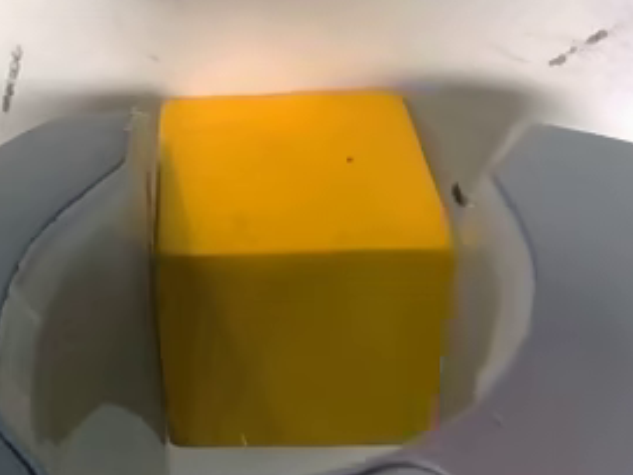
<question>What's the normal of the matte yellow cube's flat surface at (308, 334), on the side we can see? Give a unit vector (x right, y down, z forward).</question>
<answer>x=0.09, y=0.45, z=-0.89</answer>
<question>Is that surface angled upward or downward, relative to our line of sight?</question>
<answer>Down.</answer>
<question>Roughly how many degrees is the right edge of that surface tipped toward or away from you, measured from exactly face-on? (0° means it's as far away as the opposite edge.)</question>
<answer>5 degrees away.</answer>
